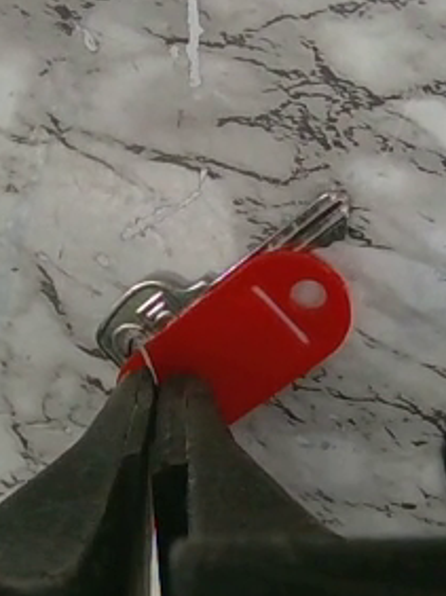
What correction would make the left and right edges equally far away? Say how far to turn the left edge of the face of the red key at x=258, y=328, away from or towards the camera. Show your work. Normal (right, down, forward): (-0.13, 0.25, -0.96)
Result: turn it 5° towards the camera
